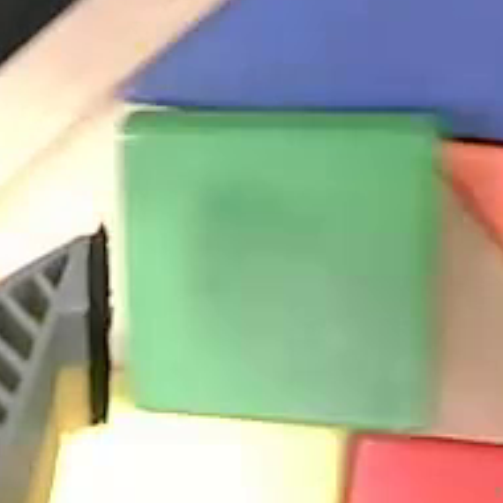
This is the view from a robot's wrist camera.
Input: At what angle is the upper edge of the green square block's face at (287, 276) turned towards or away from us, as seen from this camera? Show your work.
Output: Normal (right, down, forward): [-0.08, 0.32, -0.95]
Result: 20 degrees towards
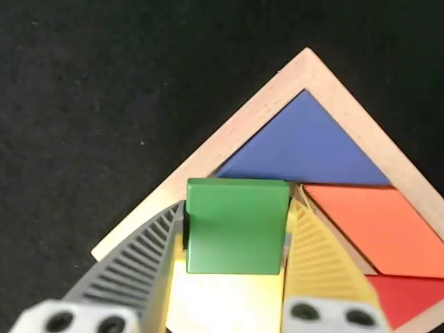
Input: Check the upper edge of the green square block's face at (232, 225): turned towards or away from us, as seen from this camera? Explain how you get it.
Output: Normal (right, down, forward): [0.05, 0.28, -0.96]
Result: towards
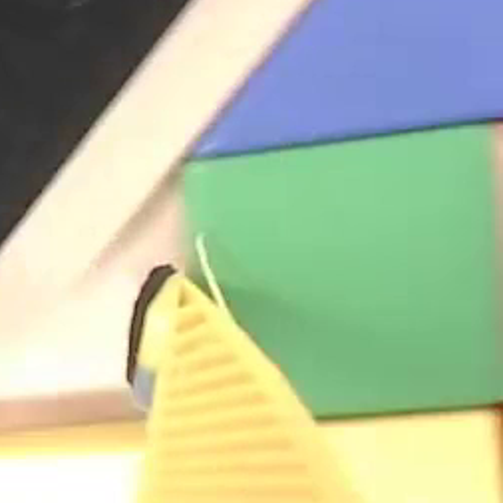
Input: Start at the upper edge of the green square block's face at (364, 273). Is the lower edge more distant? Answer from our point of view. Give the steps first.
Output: Normal (right, down, forward): [0.16, 0.20, -0.97]
Result: yes
